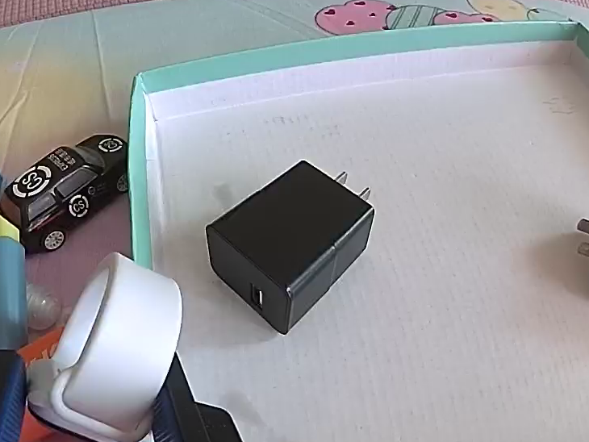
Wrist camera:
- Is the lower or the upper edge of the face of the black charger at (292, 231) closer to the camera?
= The lower edge.
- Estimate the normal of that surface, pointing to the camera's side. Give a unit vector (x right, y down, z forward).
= [0.06, -0.65, -0.76]
